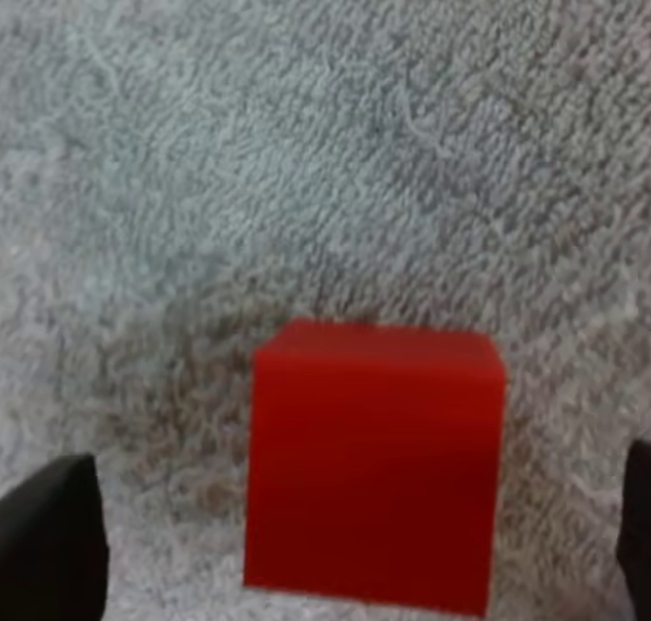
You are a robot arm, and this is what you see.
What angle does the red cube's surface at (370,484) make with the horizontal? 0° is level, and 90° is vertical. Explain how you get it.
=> Normal (right, down, forward): [-0.09, 0.09, -0.99]
Up: [-0.09, 0.17, -0.98]
Result: 4°
